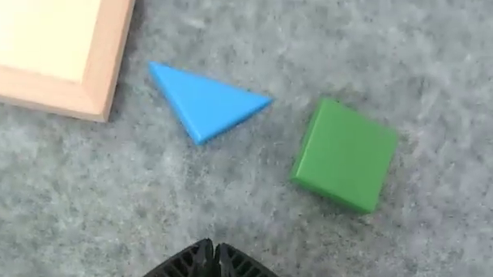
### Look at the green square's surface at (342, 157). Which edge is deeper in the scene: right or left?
The right edge

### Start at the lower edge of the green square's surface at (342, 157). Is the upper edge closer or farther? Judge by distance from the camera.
Farther

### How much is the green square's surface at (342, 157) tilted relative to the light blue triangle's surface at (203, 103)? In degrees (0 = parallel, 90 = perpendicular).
2 deg

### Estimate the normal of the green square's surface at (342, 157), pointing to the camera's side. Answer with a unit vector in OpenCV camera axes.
(0.22, -0.26, -0.94)

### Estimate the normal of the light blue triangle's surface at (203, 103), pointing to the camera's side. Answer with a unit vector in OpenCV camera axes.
(0.24, -0.27, -0.93)

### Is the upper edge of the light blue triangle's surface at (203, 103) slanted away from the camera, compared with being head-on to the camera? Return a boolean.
True

